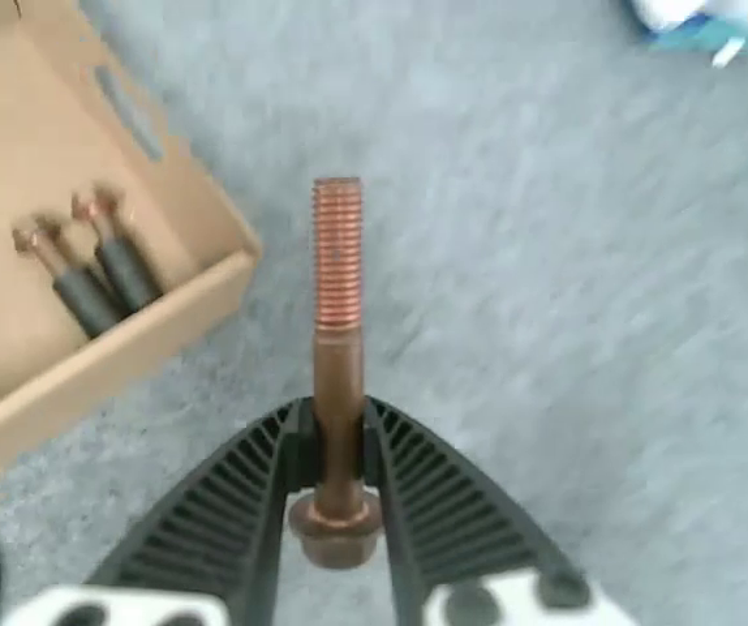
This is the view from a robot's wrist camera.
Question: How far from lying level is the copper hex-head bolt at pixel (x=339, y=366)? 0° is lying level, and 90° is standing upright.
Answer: 17°.

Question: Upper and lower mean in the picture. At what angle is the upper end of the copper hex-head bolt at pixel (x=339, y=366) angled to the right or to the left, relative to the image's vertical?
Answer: 0°.

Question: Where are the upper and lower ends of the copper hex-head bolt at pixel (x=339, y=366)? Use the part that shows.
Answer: (x=339, y=177) and (x=339, y=567)

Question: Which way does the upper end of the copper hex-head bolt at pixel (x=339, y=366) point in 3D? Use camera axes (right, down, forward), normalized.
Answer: (0.00, -1.00, -0.03)

